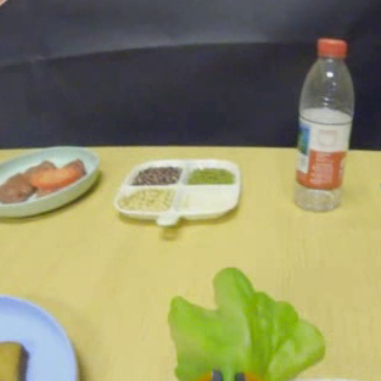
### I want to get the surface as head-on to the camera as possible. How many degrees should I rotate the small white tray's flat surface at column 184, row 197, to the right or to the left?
Turn it 7° to the right

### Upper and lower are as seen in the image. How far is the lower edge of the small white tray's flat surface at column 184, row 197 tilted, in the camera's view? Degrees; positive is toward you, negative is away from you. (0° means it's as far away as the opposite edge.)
60

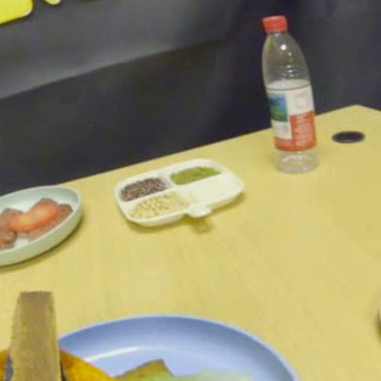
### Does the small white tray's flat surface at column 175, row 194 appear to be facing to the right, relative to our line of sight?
Nope

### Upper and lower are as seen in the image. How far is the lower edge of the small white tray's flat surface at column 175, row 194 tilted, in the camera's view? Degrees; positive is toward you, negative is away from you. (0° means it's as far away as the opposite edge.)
65

